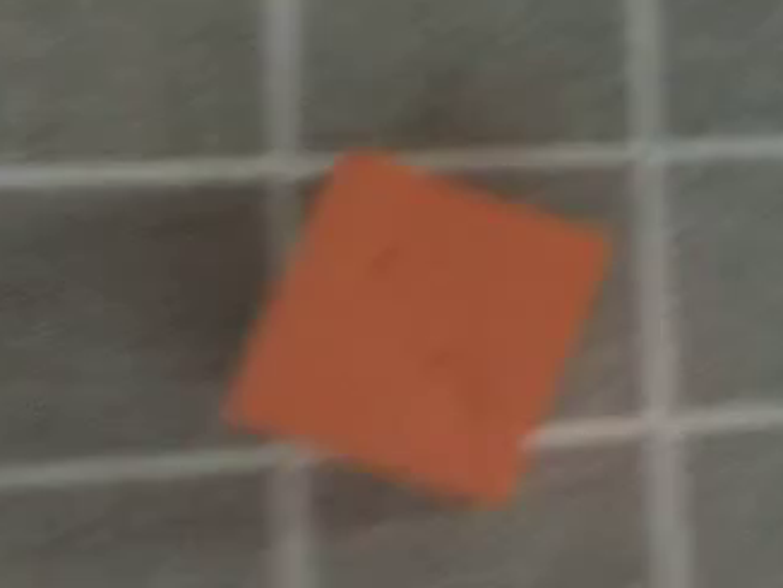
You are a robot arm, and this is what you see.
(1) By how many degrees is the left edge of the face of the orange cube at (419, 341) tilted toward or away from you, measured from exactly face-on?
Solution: toward by 1 degree
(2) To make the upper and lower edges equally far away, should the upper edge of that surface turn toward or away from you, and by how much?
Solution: turn it toward me by 1 degree
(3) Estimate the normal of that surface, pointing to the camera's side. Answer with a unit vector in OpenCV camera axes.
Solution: [0.00, -0.04, -1.00]
